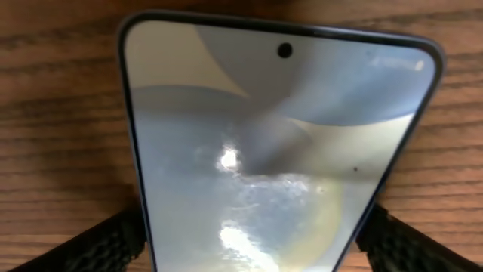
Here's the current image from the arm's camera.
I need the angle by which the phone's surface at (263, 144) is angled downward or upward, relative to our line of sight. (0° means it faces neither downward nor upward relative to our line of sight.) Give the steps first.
Normal (right, down, forward): x=0.01, y=0.49, z=-0.87
Result: 32° down
